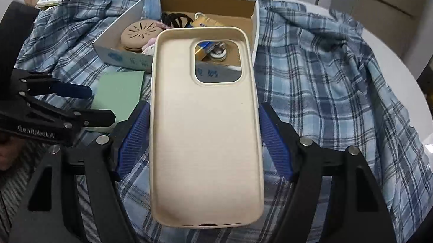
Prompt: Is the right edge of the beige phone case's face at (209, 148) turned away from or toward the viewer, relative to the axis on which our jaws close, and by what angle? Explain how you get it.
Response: Normal (right, down, forward): x=0.03, y=-0.25, z=-0.97
Line between the fingertips: x=1.00, y=-0.01, z=0.08
Result: toward the viewer by 3°

